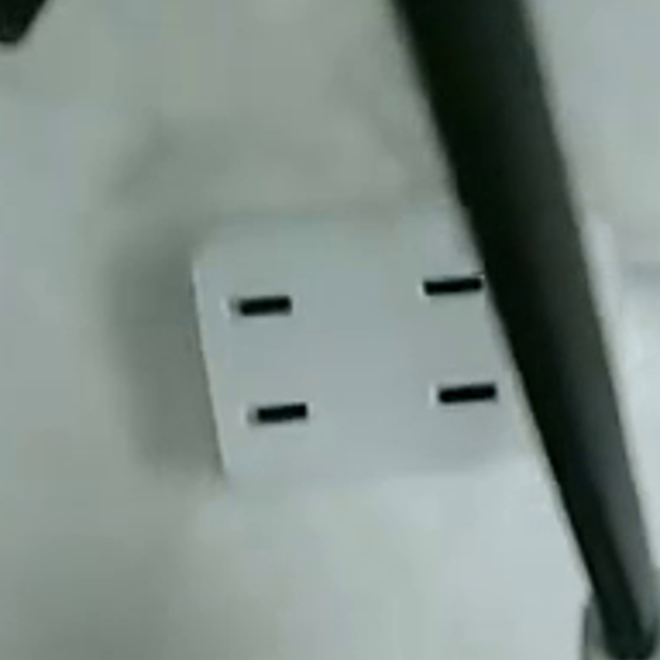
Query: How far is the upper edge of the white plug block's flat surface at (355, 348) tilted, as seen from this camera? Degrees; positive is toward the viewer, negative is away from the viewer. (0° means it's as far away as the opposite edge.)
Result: 2
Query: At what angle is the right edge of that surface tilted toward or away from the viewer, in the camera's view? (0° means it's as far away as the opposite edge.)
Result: 10 deg toward
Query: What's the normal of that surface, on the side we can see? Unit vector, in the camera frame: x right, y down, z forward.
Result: (-0.19, 0.02, -0.98)
